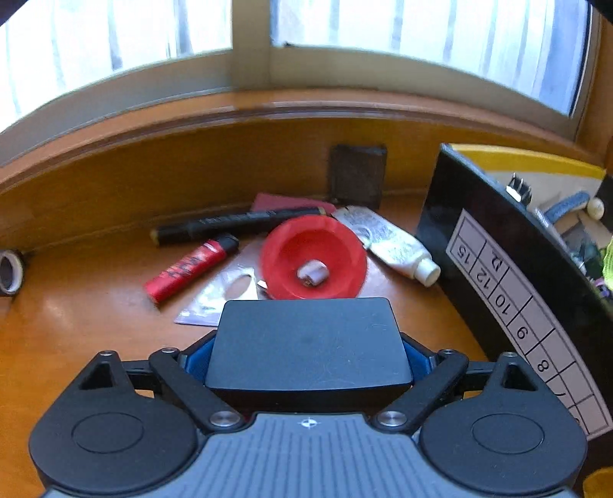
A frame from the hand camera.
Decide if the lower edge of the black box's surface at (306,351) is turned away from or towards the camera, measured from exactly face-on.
towards
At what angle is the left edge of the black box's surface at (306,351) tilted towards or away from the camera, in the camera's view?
0 degrees
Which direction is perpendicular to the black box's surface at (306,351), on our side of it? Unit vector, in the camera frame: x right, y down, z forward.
[-0.01, -0.83, -0.56]
